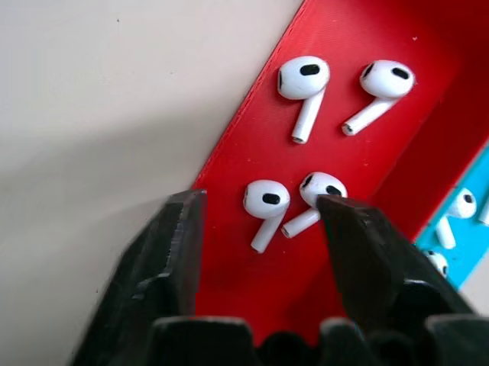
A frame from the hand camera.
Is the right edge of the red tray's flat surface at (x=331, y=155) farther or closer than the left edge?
Farther.
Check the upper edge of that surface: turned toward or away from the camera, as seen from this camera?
Toward.
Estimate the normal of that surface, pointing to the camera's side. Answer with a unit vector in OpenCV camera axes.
x=0.17, y=0.23, z=-0.96
